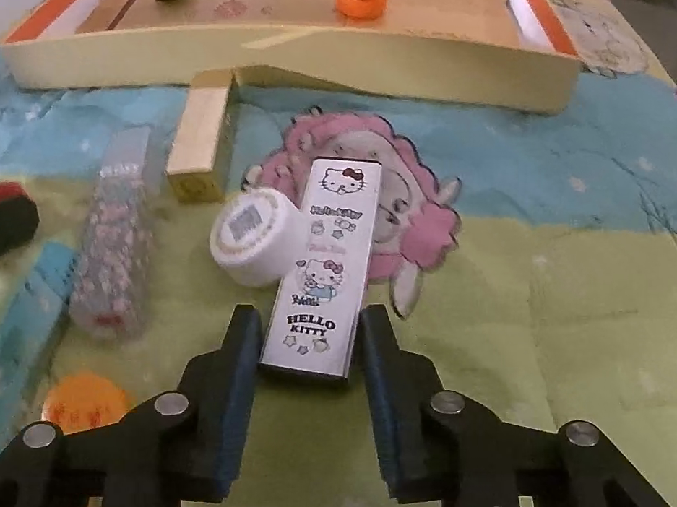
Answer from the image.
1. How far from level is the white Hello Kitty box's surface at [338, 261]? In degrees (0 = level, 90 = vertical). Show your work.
Normal (right, down, forward): (0.05, -0.58, -0.82)
Up: (0.02, -0.54, -0.84)
Result: 3 degrees
